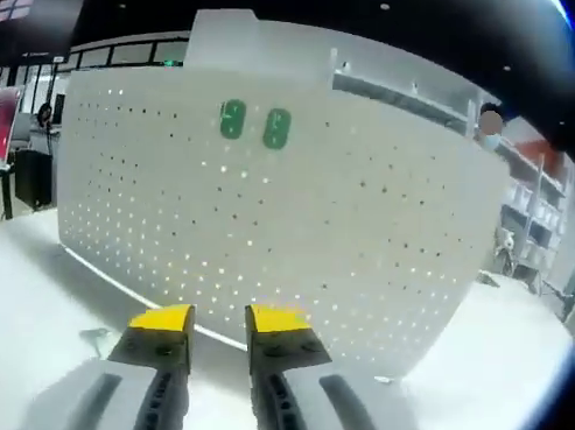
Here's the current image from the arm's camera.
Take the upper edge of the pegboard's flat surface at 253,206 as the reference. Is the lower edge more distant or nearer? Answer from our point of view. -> more distant
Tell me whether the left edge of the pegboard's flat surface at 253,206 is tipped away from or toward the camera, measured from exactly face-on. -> away
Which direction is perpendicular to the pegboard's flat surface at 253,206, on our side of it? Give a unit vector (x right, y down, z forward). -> (-0.11, 0.26, -0.96)
